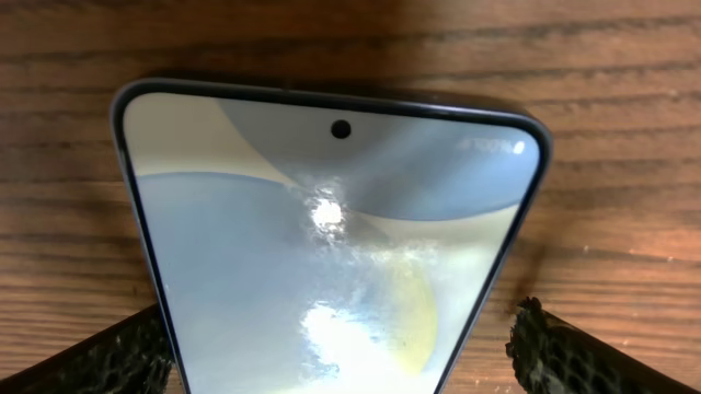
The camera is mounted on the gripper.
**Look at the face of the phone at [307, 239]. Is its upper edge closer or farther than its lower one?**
Closer.

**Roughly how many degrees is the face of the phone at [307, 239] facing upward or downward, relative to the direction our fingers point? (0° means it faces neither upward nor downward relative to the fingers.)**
Down by 6°.

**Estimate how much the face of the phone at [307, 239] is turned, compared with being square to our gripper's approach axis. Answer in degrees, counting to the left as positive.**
-2

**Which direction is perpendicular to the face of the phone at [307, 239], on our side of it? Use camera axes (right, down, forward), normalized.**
(0.03, 0.52, -0.85)

